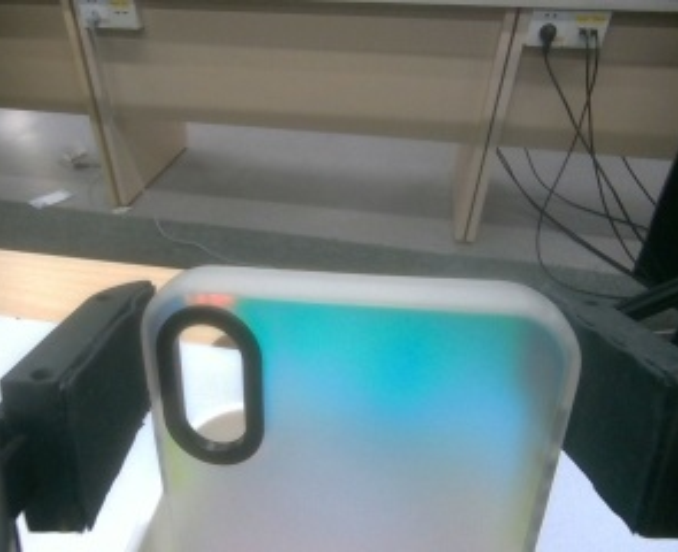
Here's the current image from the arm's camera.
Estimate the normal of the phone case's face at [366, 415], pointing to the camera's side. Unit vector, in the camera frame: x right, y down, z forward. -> [0.05, 0.34, -0.94]
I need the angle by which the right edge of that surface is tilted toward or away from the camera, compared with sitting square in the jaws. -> 2 degrees toward.
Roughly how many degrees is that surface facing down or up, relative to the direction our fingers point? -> 3 degrees down.
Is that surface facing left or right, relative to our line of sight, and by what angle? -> 6 degrees right.
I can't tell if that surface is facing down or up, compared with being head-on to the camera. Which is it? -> Down.
